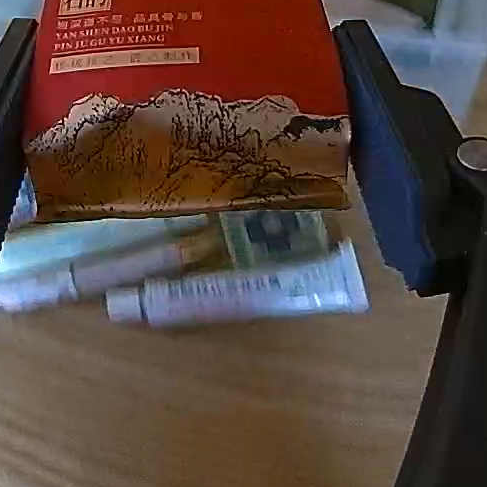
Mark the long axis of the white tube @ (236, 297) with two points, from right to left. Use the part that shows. (364, 278) and (106, 304)
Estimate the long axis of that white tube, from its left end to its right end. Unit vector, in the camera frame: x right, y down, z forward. x=0.99, y=-0.11, z=0.00
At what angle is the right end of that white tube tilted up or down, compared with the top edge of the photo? 6 degrees up
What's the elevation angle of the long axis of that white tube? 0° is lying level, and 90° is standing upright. 2 degrees
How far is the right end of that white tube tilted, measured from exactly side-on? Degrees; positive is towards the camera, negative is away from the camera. 1
